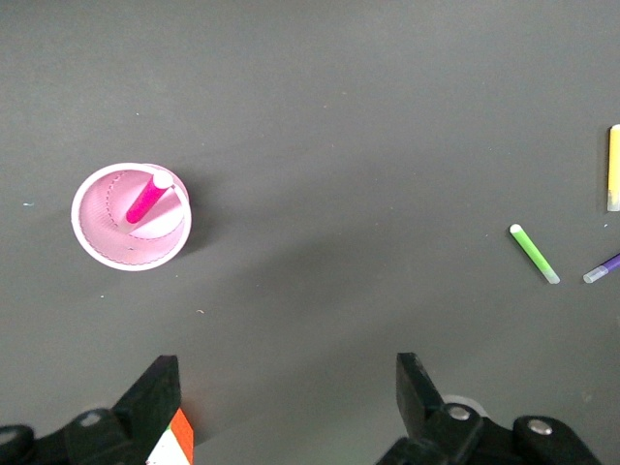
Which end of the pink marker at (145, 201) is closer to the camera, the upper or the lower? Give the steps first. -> Ends: upper (168, 172); lower (122, 230)
Axis, lower to upper (right, down, forward): (0.67, -0.49, -0.56)
Result: upper
